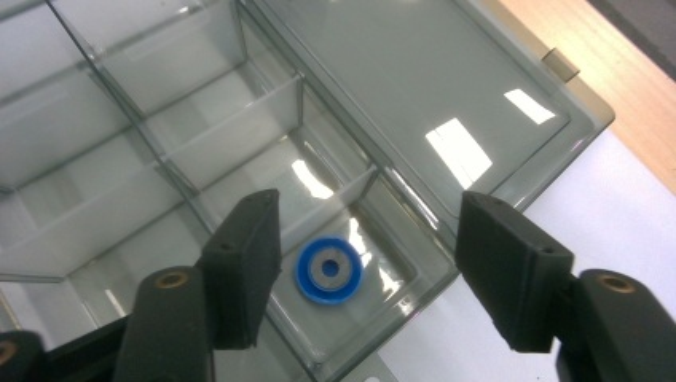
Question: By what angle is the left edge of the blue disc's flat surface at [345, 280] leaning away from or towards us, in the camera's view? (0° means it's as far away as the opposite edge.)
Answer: Towards us by 4 degrees

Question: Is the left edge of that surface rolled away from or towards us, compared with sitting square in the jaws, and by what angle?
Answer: Towards us by 2 degrees

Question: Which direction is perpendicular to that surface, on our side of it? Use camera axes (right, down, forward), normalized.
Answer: [0.05, -0.31, -0.95]

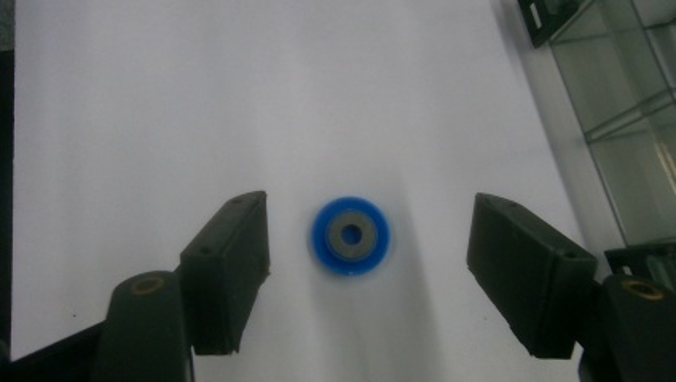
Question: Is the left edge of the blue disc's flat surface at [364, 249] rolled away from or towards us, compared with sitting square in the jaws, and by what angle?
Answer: Towards us by 1 degree

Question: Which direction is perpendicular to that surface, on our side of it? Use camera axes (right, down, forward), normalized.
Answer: [0.03, -0.21, -0.98]

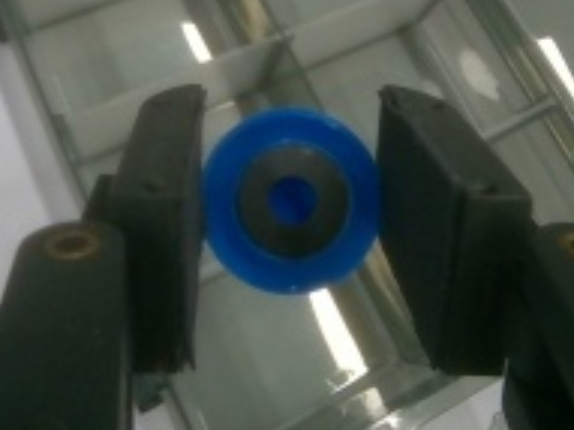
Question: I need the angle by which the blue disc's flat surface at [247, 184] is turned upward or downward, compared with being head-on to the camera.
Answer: Downward by 5 degrees

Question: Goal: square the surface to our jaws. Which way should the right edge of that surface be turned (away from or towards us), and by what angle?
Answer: Turn it away from us by 5 degrees

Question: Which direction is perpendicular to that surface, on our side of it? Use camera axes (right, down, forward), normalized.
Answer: [0.01, 0.13, -0.99]

